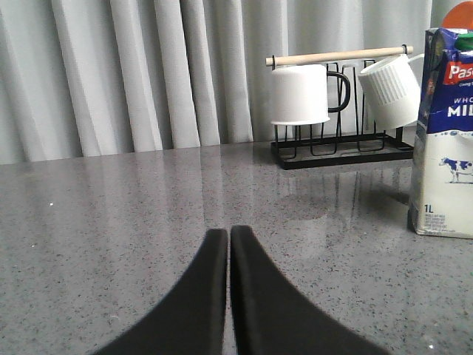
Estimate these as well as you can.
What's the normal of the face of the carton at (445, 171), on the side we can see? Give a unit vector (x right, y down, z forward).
(-0.31, 0.33, -0.89)
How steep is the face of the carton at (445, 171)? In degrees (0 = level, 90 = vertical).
88°.
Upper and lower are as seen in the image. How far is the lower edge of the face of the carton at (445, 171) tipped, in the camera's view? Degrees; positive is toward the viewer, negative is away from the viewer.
-18
